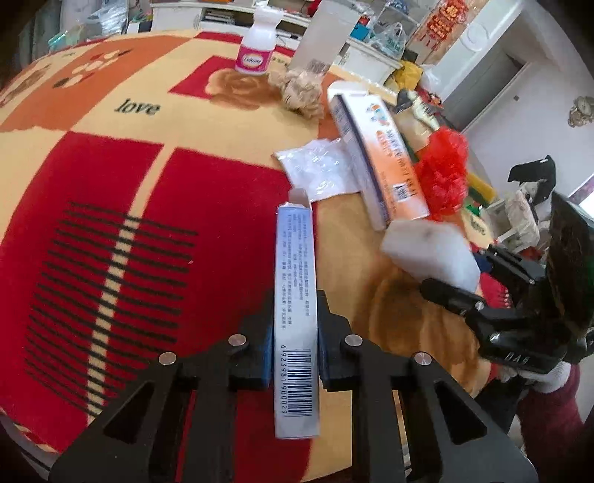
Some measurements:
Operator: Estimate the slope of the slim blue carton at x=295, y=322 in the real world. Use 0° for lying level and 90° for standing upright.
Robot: 1°
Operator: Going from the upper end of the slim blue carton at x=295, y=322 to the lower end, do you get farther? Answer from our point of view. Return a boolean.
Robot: False
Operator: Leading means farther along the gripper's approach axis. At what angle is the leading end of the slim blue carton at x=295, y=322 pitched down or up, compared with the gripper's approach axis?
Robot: 47° up
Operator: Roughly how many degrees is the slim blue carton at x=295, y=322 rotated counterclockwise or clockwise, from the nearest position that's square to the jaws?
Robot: 1° counterclockwise
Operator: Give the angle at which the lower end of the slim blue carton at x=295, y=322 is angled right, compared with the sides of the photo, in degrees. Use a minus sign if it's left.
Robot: 1
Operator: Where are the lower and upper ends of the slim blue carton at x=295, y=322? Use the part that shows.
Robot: x=297, y=439 and x=294, y=202
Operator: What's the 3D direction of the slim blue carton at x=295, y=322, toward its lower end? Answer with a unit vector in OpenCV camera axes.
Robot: x=0.02, y=0.88, z=-0.47
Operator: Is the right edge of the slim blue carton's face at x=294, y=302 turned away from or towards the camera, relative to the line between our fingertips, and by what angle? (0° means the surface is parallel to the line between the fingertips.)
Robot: 6° away from the camera
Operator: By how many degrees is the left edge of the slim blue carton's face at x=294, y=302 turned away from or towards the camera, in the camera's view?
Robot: 7° towards the camera
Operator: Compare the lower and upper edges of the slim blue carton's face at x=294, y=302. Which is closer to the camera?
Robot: The lower edge
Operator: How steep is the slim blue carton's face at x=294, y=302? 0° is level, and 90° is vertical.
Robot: 14°
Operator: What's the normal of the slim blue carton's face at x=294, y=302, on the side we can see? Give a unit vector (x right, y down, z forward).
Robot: x=0.12, y=-0.48, z=-0.87
